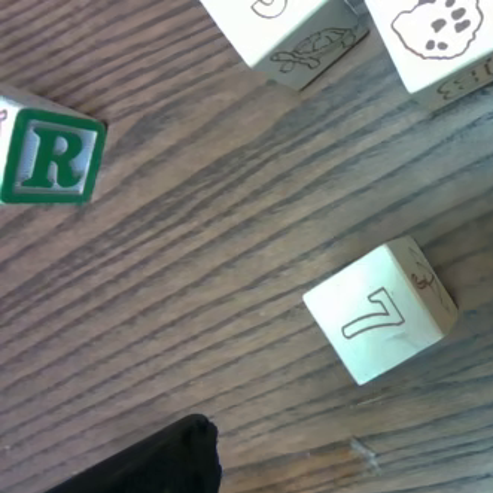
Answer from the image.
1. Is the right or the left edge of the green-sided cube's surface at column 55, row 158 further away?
Right
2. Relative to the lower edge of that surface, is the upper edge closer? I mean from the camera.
Yes
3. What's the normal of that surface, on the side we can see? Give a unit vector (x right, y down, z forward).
(0.81, 0.35, -0.47)
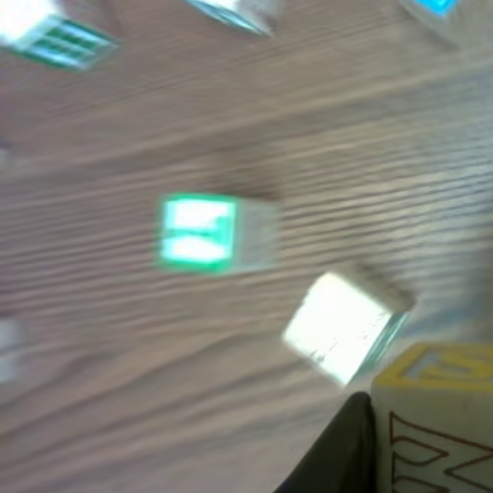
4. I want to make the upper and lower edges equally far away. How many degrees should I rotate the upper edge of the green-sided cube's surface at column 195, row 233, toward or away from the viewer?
Turn it away from the viewer by 2°
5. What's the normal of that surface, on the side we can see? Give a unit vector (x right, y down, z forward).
(-0.60, 0.05, -0.80)
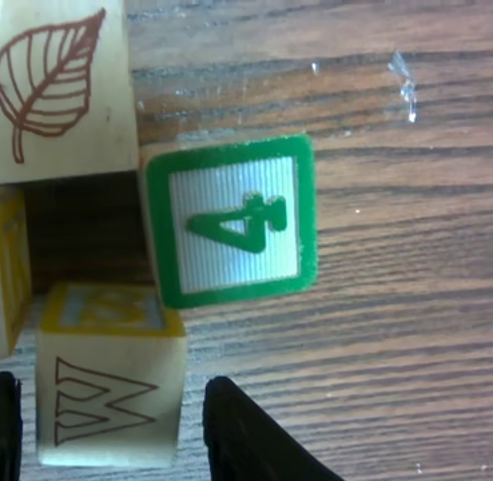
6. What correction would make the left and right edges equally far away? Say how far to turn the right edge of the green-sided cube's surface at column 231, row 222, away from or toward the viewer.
Turn it toward the viewer by 17°
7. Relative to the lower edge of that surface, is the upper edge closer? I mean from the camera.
Yes
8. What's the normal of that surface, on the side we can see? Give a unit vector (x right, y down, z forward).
(0.31, 0.24, -0.92)
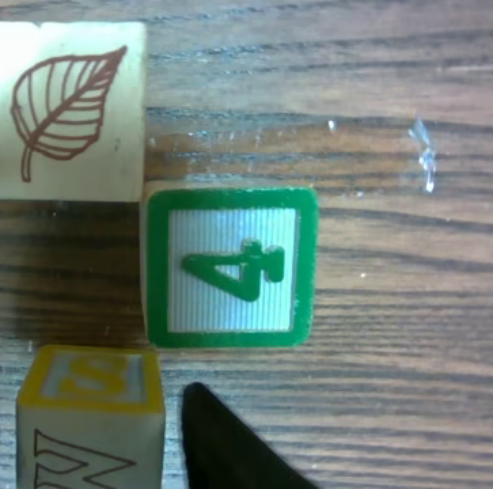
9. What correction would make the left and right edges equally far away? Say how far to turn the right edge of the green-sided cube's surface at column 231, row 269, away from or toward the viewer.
Turn it toward the viewer by 13°
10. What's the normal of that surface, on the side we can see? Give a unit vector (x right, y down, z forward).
(0.26, 0.17, -0.95)
